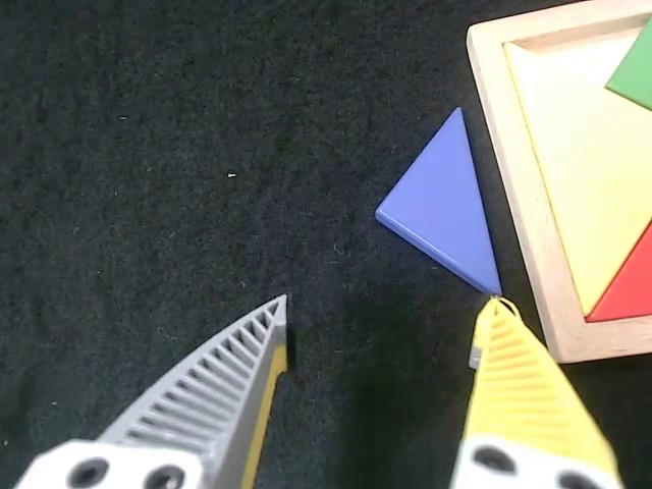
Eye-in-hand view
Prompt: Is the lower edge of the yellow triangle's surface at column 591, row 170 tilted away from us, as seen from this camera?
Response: nope

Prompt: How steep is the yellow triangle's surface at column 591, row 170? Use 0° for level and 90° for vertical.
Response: 1 degree

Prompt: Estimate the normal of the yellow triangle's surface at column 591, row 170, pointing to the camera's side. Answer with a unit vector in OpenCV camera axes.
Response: [-0.11, -0.27, -0.96]

